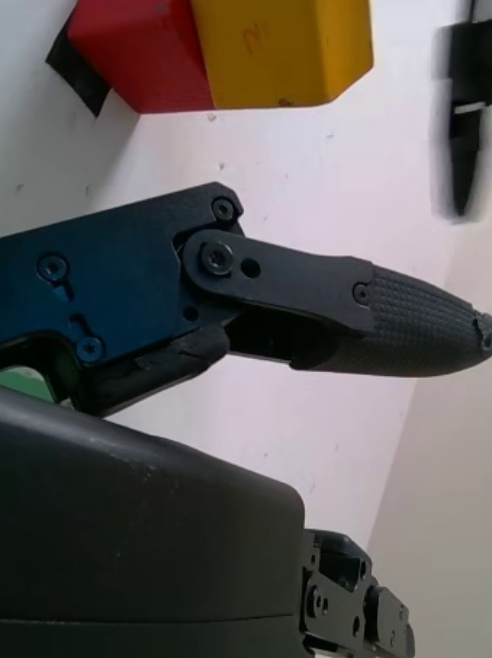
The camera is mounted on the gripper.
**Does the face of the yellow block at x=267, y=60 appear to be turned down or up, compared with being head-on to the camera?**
down

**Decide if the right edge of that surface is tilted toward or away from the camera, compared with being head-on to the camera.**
toward the camera

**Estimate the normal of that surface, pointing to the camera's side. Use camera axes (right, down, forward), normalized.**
x=-0.45, y=0.64, z=-0.63

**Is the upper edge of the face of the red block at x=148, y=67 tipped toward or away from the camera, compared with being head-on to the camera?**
toward the camera

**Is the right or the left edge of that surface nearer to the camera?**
the right edge

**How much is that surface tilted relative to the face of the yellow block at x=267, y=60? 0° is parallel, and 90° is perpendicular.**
29°

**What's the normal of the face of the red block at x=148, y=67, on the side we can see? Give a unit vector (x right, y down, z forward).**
x=-0.31, y=0.92, z=-0.23

